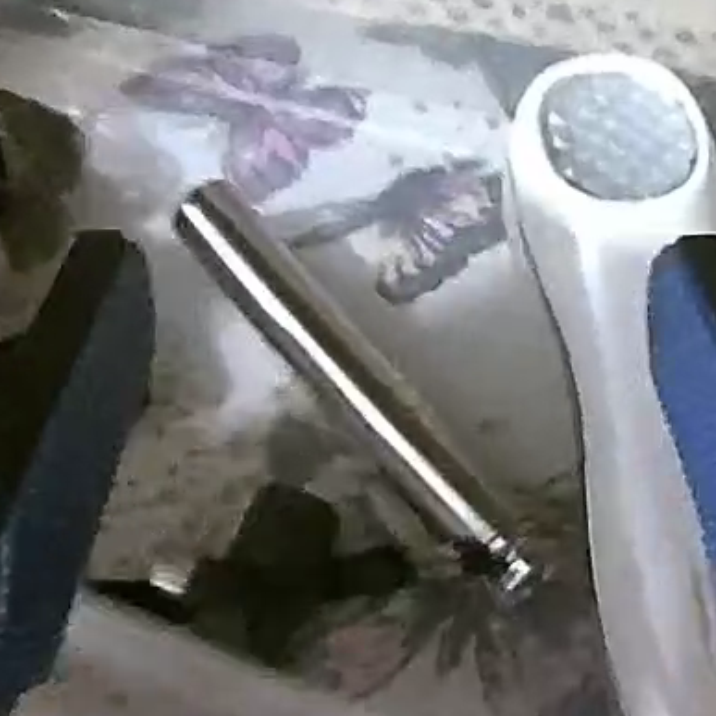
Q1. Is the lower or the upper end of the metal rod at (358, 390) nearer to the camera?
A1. Lower.

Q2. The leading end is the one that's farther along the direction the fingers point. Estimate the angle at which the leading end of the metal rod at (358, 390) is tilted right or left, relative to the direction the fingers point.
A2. 41° left.

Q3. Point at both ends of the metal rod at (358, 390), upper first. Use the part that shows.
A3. (193, 190) and (530, 582)

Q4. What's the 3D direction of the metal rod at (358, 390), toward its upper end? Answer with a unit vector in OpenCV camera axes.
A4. (-0.59, -0.70, 0.39)

